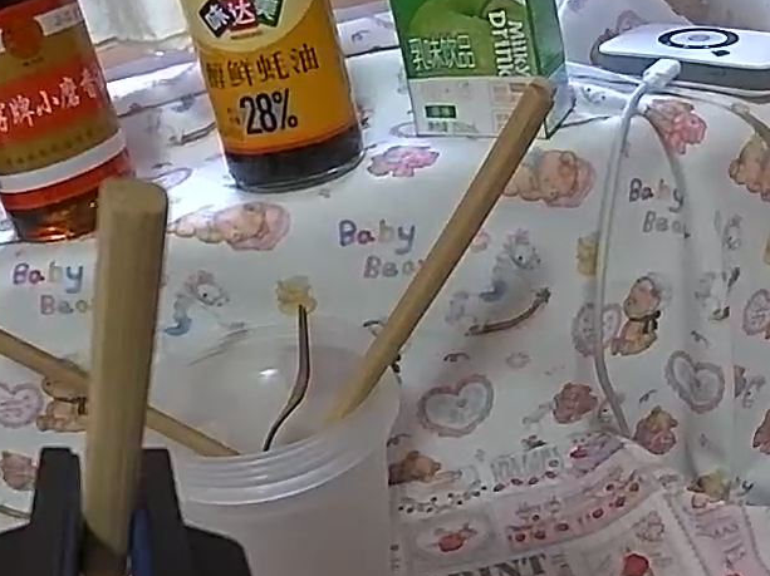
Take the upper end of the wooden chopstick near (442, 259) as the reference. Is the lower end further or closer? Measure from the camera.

further

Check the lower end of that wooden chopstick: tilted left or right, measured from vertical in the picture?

left

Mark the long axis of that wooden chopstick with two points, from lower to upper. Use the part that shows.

(327, 431) and (546, 81)

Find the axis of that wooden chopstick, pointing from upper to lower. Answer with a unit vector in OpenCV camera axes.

(-0.46, 0.73, 0.51)

